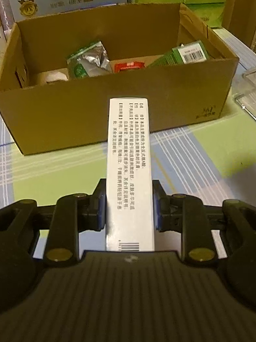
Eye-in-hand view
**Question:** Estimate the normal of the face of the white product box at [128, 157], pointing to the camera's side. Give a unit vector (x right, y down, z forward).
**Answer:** (0.02, -0.38, -0.93)

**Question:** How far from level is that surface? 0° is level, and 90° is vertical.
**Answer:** 8°.

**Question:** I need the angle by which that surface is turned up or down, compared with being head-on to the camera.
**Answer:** 25° up.

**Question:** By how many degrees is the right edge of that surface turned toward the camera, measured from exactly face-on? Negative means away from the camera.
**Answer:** -1

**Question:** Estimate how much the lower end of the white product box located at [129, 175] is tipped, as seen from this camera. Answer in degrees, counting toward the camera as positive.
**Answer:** 22

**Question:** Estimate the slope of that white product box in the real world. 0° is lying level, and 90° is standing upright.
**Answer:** 9°.

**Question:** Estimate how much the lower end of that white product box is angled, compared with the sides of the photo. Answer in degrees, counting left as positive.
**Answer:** -1

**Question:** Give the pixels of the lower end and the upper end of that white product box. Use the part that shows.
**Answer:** [130, 251] and [129, 98]

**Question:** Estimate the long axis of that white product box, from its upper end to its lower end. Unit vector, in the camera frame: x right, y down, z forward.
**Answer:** (0.01, 0.93, -0.36)

